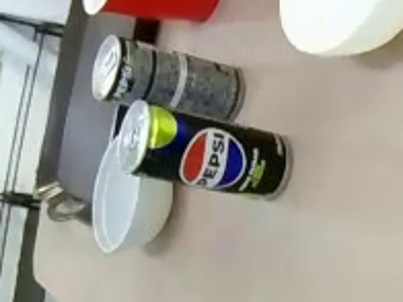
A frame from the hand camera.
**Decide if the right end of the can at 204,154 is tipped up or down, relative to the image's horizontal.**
down

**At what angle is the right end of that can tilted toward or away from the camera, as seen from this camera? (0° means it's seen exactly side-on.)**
25° away from the camera

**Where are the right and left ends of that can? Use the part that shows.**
289,172 and 118,137

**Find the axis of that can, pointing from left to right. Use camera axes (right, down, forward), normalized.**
(0.89, 0.19, 0.41)

